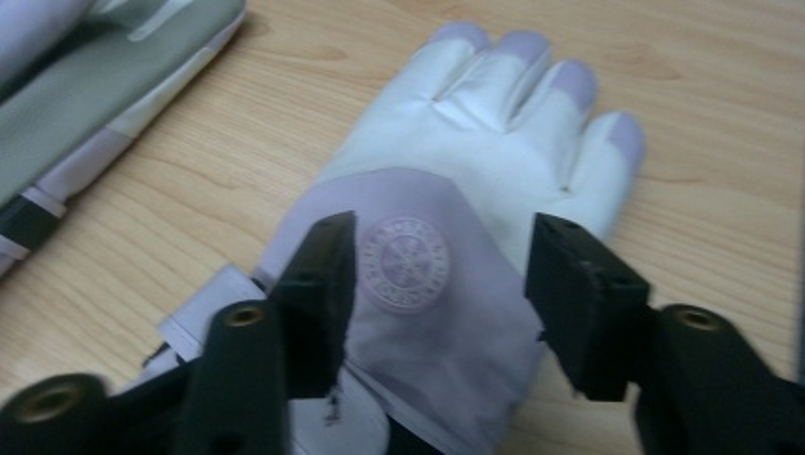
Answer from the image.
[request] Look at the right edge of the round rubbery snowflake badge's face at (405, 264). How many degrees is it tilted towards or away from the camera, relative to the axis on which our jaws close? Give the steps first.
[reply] Normal (right, down, forward): [-0.03, -0.22, -0.98]
Line between the fingertips: [1.00, 0.01, 0.01]
Result: 2° towards the camera
